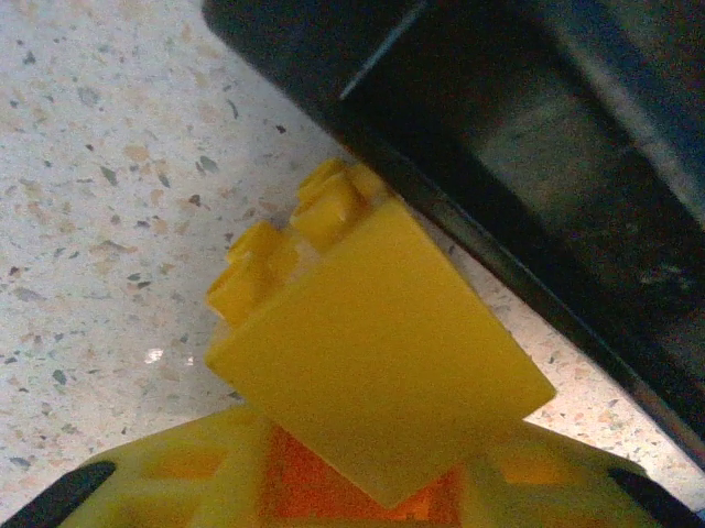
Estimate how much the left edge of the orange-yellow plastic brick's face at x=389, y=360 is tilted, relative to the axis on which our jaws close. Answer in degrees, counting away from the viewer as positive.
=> -5
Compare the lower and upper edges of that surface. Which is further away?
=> Lower
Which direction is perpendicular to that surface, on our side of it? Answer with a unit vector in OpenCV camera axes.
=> x=0.06, y=0.35, z=-0.94
